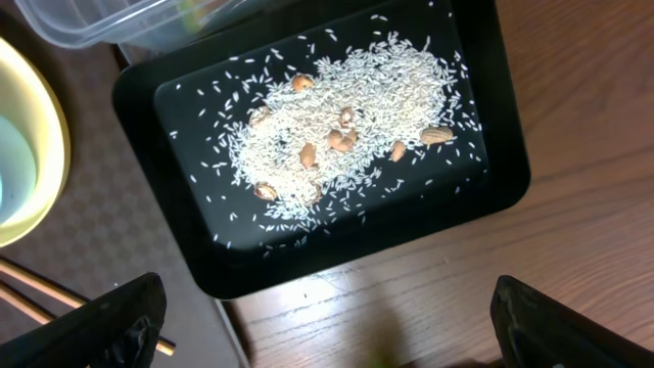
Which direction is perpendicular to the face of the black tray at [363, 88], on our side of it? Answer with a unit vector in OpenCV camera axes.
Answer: x=0.04, y=0.22, z=-0.98
